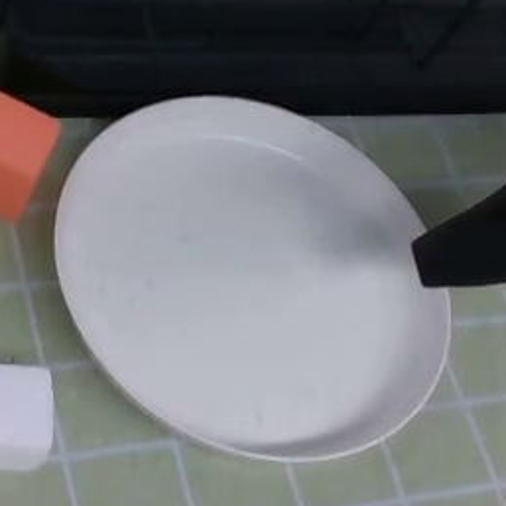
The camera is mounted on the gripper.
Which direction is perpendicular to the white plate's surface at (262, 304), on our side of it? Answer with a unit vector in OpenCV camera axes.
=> (0.34, -0.56, -0.76)
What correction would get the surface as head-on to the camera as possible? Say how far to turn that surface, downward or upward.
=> turn it 34 deg down
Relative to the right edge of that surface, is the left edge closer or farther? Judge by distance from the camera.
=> closer
